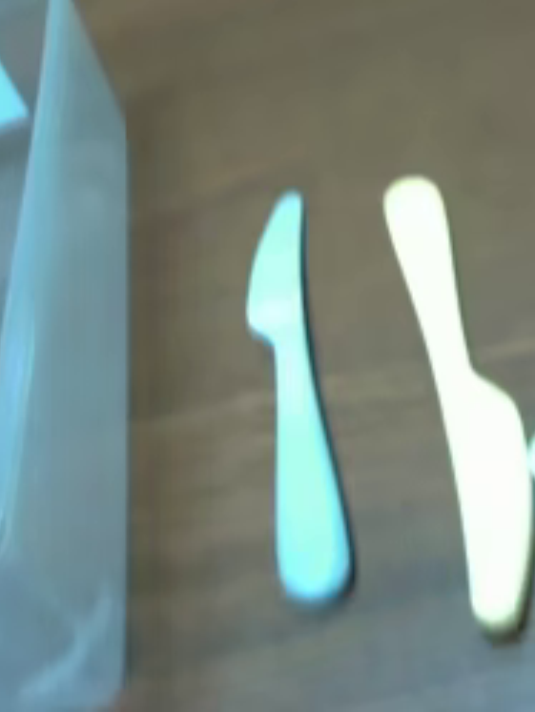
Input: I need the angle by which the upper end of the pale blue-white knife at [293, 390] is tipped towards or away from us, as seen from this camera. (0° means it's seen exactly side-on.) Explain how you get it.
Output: Ends: upper [266, 195]; lower [322, 602]
Axis, lower to upper (right, down, forward): (-0.08, -0.76, 0.65)
Result: Away by 40°.
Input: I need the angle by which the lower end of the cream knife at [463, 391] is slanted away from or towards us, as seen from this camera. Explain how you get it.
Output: Ends: lower [531, 629]; upper [401, 179]
Axis, upper to lower (right, down, forward): (0.07, 0.76, -0.65)
Result: Towards by 39°.
